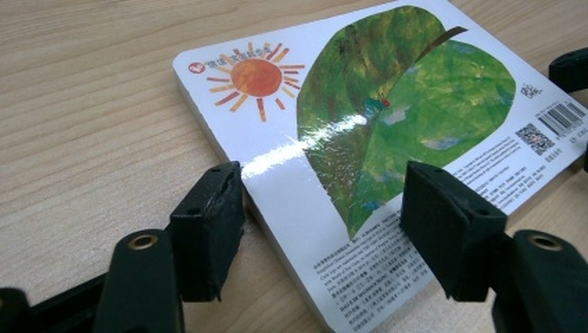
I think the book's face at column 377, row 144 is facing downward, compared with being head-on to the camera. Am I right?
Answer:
nope
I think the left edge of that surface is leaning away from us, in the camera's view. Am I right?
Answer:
nope
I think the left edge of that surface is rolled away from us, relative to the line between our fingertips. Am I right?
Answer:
nope
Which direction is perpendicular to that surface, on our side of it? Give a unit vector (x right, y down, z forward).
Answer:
[0.17, -0.48, -0.86]
